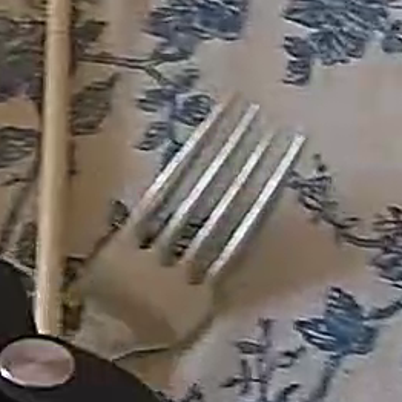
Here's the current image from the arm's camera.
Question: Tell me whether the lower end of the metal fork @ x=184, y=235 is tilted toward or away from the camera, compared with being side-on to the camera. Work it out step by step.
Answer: Ends: lower x=99, y=357; upper x=264, y=108
Axis, upper to lower (right, down, forward): (-0.47, 0.72, -0.52)
Result: Toward the camera

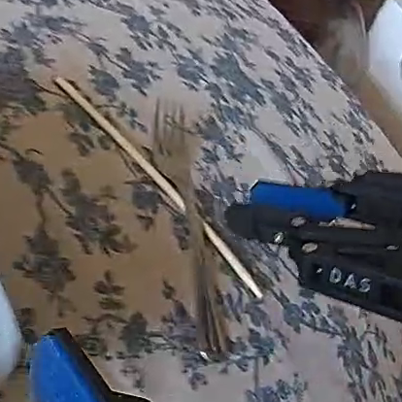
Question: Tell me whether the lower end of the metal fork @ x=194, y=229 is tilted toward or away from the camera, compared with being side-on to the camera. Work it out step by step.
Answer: Ends: lower x=213, y=359; upper x=162, y=100
Axis, upper to lower (right, down, forward): (0.20, 0.76, -0.62)
Result: Toward the camera

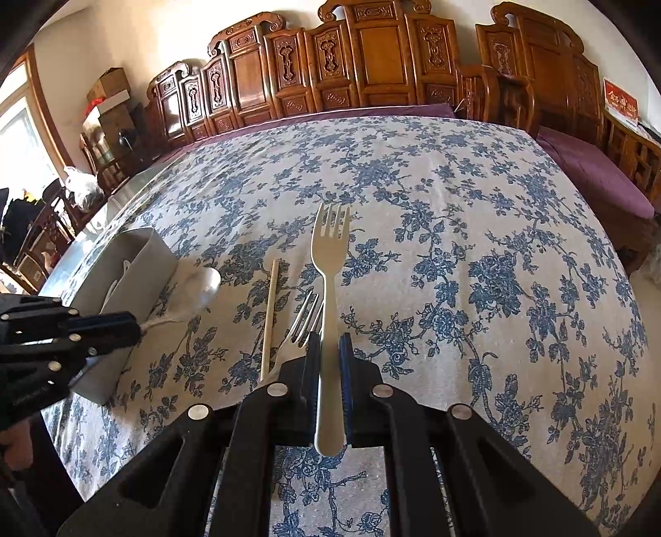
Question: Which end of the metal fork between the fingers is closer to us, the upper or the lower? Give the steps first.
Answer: Ends: lower x=331, y=456; upper x=329, y=204
Axis, upper to lower (right, down, forward): (0.01, 0.73, -0.68)
Result: The lower end

